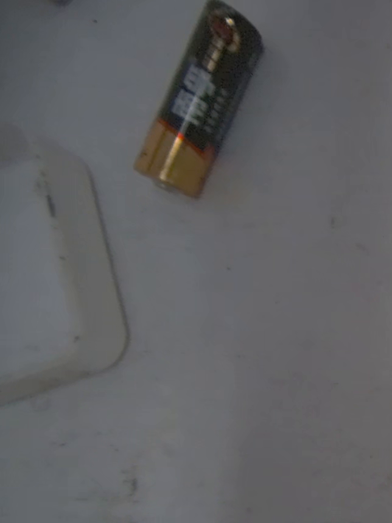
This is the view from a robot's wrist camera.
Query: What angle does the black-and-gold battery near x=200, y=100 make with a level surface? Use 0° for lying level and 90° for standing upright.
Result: 1°
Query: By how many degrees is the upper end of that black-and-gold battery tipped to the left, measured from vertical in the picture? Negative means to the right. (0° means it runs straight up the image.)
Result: -21
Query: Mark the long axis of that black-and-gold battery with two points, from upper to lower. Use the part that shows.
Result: x=235, y=10 and x=167, y=187
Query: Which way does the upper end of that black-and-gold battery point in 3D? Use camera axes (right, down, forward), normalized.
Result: (0.35, -0.94, -0.01)
